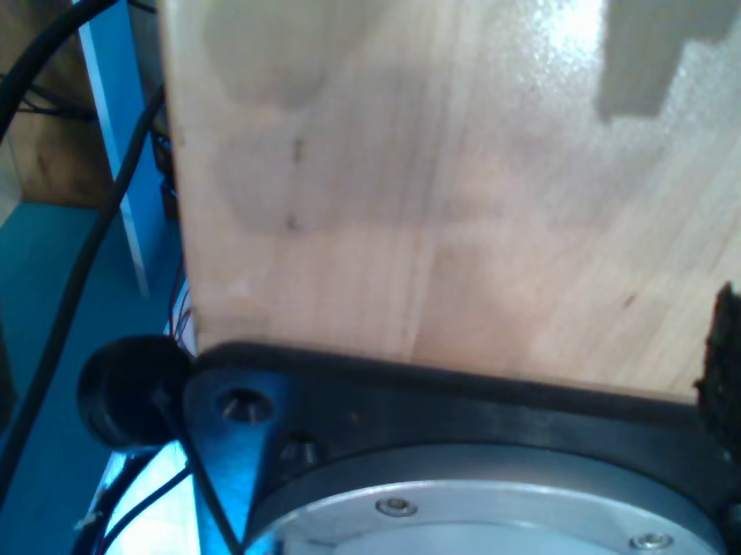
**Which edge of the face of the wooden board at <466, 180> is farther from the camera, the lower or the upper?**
the lower edge

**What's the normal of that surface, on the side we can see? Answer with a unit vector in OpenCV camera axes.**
x=-0.08, y=0.68, z=-0.73

